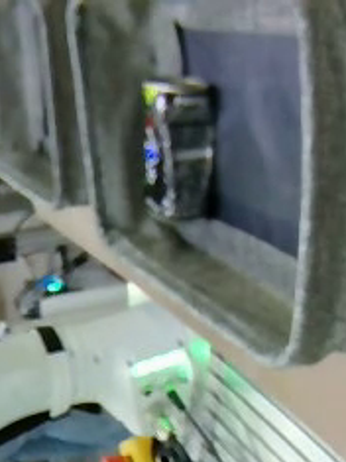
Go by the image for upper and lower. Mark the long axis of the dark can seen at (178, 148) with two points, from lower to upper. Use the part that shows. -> (178, 219) and (178, 77)
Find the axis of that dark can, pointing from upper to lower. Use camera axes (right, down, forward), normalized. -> x=-0.04, y=0.92, z=0.38
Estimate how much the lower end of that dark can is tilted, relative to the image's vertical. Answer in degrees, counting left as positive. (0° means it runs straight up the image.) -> 0
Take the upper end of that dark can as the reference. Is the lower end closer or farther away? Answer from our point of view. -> Farther away
